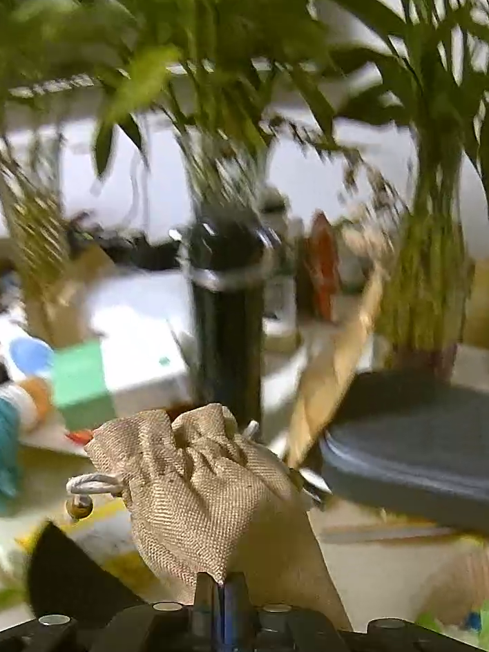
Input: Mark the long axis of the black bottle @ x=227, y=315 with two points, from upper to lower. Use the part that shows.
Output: x=226, y=205 and x=227, y=425
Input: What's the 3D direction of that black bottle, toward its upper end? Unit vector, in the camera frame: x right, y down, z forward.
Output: x=0.02, y=-0.87, z=-0.49
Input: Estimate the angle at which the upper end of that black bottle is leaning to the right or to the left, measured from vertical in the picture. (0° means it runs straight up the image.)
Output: 0 degrees
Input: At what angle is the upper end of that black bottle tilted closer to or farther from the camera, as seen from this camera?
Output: Closer by 30 degrees
